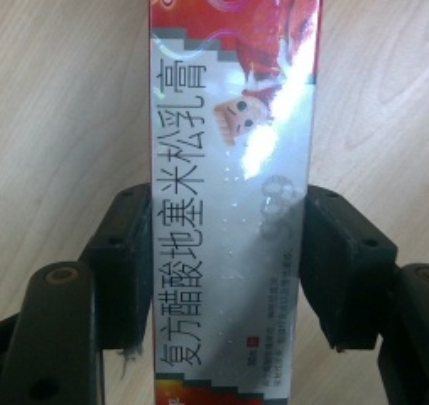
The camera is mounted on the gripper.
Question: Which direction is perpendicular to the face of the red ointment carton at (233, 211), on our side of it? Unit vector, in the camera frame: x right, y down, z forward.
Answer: (0.08, 0.17, -0.98)

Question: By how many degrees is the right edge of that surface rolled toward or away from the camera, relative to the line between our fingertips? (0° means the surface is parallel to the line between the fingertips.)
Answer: 1 deg away

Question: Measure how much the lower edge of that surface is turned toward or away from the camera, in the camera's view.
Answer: 11 deg away

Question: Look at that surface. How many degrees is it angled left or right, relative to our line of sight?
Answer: 7 deg right

